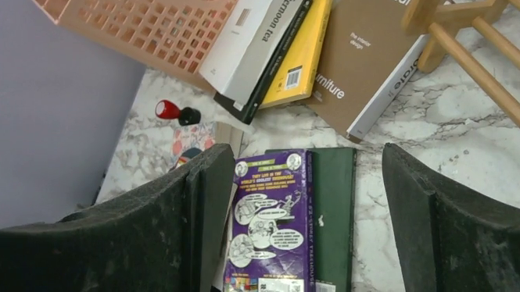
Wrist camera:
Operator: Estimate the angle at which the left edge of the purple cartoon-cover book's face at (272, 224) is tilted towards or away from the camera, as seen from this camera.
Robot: 34 deg away from the camera.
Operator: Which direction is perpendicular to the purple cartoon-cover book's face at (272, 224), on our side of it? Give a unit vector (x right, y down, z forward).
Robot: (-0.59, -0.22, -0.77)
